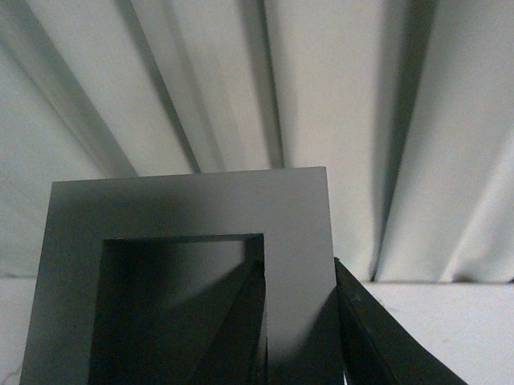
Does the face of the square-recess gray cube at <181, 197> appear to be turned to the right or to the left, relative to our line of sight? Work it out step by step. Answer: Normal (right, down, forward): (-0.07, -0.29, -0.95)
Result: left
